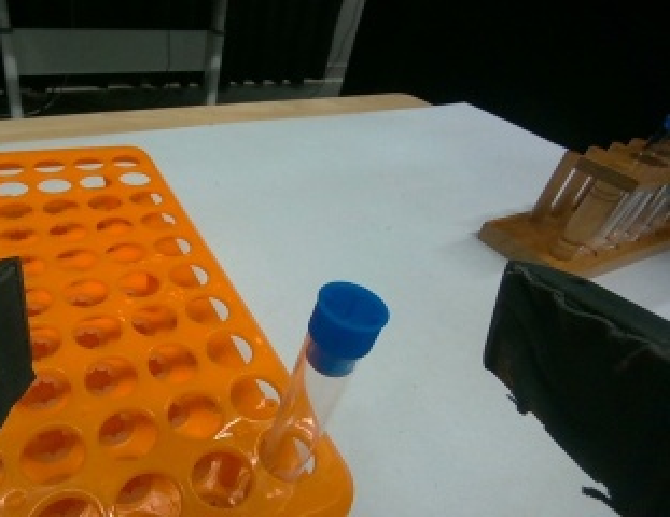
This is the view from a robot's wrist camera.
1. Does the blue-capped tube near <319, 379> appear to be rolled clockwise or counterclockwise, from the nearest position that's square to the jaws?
clockwise
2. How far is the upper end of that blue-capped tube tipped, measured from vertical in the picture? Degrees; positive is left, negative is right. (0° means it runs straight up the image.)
-25
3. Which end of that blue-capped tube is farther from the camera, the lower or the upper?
lower
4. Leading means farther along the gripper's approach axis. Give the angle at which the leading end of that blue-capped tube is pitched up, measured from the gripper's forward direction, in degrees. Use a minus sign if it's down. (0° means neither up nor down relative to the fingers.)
-68
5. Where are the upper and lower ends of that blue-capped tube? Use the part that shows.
<362, 287> and <274, 475>
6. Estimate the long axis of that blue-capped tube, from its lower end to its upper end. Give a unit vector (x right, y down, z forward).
[0.29, -0.76, -0.58]
